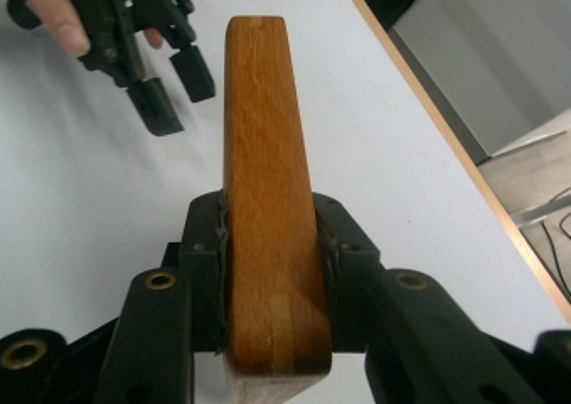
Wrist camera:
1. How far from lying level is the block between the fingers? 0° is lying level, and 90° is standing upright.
4°
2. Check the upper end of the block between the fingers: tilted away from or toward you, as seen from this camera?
away
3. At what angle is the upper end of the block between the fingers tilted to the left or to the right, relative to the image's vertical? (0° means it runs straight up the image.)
left by 6°
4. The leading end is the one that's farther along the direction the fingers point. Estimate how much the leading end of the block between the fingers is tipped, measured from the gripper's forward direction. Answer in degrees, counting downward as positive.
-42
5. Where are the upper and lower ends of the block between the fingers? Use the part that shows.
column 252, row 15 and column 287, row 374
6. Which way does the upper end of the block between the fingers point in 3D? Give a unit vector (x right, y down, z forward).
[-0.10, -0.87, 0.49]
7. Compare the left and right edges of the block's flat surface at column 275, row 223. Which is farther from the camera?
right
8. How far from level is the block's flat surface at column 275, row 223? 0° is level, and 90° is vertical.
18°
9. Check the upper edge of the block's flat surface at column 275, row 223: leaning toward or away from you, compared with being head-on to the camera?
away
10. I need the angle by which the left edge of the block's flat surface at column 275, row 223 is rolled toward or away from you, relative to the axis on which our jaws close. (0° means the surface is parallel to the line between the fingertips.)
toward by 2°
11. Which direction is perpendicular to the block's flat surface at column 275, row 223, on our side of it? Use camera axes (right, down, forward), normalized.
[0.17, -0.50, -0.85]
